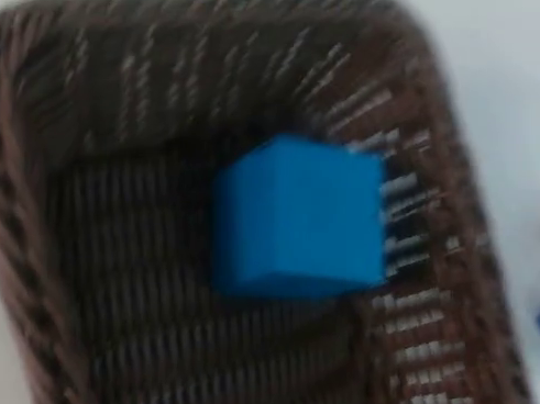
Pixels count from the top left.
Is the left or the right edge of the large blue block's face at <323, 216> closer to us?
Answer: the left edge
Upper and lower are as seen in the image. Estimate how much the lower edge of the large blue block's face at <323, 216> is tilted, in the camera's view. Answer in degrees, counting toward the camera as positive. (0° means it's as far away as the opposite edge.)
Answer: 13
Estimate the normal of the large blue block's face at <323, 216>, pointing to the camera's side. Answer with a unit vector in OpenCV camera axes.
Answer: x=0.51, y=-0.21, z=-0.83
